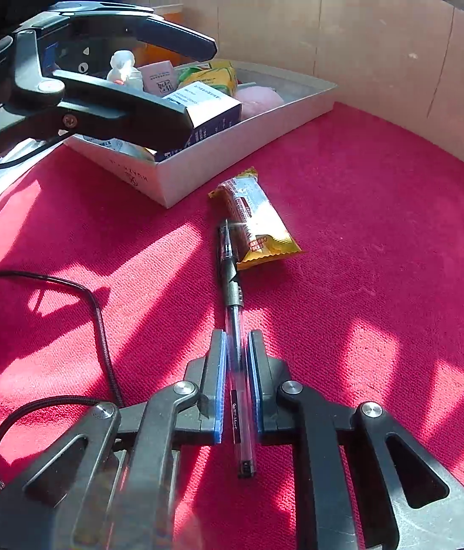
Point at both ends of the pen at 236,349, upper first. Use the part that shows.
226,219 and 247,477
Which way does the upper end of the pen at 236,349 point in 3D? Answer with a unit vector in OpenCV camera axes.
x=-0.07, y=-0.77, z=0.63
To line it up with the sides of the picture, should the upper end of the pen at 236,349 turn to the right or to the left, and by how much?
turn it right by 5 degrees
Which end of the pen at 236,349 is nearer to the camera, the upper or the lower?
lower
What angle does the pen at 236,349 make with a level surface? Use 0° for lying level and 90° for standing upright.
5 degrees
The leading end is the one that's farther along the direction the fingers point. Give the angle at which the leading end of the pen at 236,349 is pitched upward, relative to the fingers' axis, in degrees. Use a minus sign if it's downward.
36
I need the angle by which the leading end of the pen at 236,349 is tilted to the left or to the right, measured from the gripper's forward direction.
left by 5 degrees
